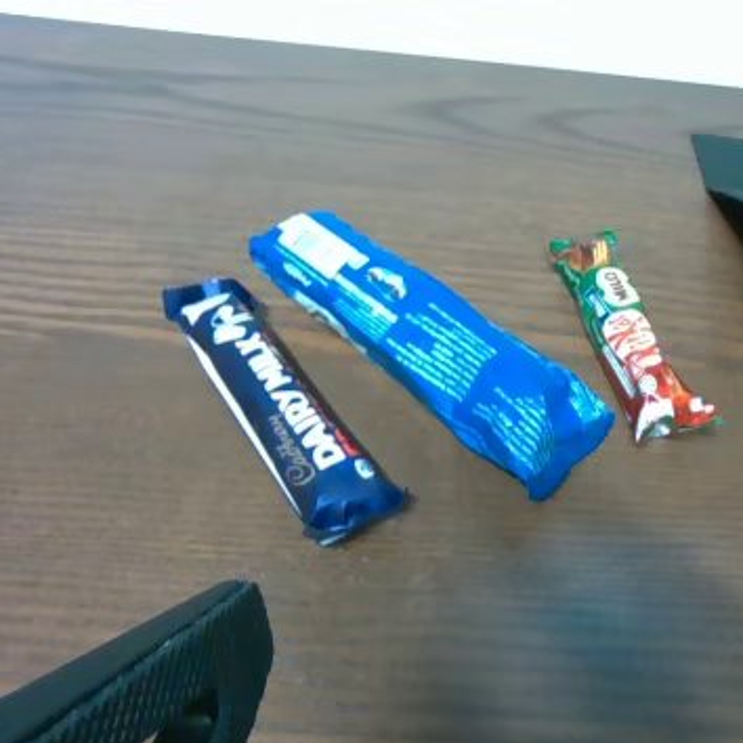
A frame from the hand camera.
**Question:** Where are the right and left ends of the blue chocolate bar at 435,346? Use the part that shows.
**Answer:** 585,463 and 270,217

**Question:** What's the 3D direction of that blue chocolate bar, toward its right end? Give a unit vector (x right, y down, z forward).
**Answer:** x=0.65, y=0.56, z=-0.51

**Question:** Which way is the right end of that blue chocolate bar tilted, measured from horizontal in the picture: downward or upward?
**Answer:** Down

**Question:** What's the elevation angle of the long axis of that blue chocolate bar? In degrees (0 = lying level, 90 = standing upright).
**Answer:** 5°

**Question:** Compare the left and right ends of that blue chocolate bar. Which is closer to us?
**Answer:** Right

